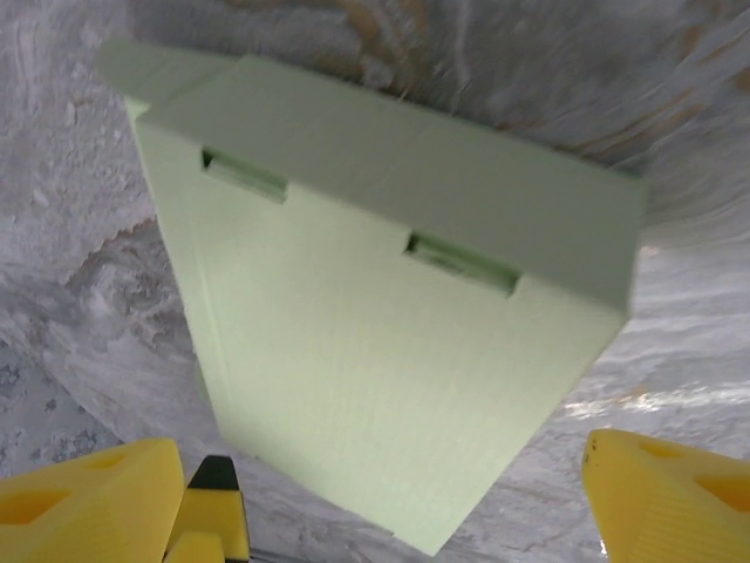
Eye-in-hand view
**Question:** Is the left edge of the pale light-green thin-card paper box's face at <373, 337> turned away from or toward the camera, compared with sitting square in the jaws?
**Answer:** away

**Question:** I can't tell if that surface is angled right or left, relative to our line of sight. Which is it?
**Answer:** left

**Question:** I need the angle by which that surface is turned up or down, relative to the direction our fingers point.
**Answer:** down by 17 degrees

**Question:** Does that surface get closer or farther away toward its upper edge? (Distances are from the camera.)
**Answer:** closer

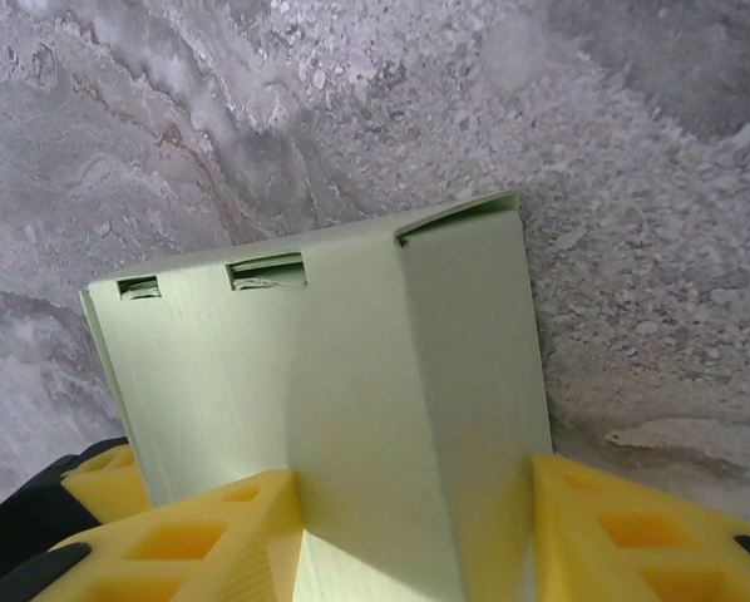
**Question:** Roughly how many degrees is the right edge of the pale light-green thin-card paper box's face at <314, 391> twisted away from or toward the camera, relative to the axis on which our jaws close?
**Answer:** toward by 34 degrees

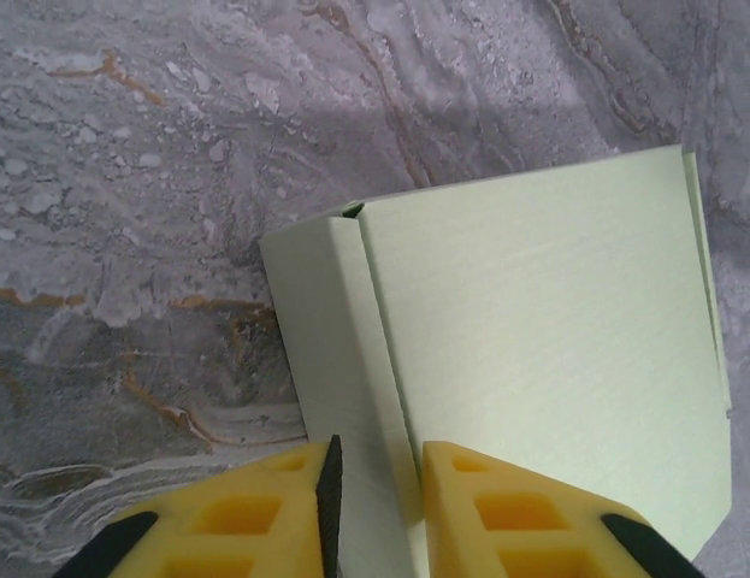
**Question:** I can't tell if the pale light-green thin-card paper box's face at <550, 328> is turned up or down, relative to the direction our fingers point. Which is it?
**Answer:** up

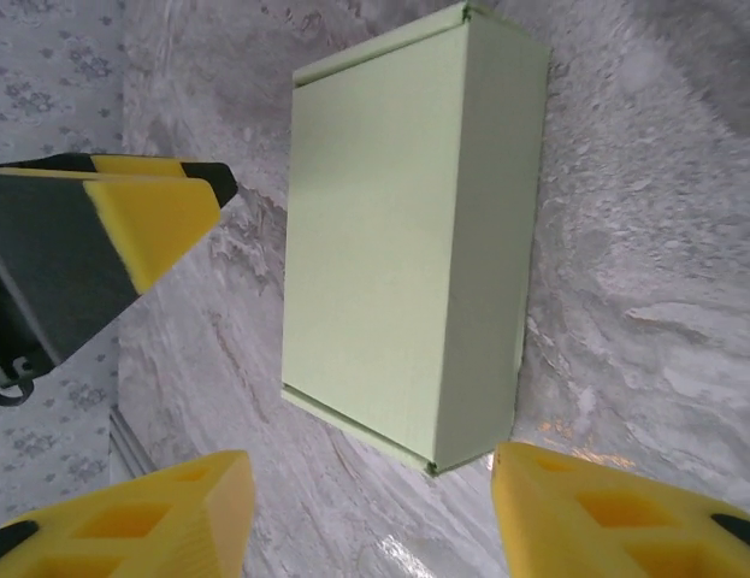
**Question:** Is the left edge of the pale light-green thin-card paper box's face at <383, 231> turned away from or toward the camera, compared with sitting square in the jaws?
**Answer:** away

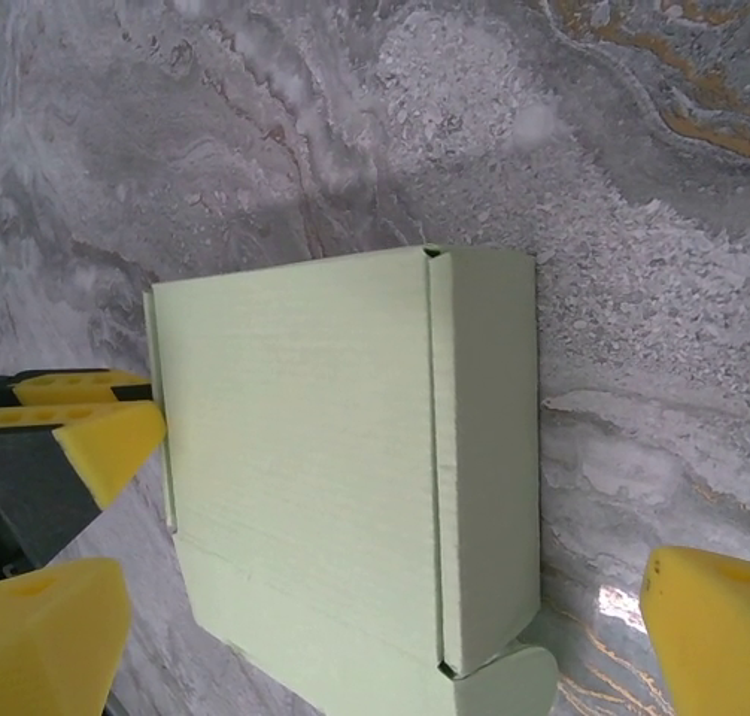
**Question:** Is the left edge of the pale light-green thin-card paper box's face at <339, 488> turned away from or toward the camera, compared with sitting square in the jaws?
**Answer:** away

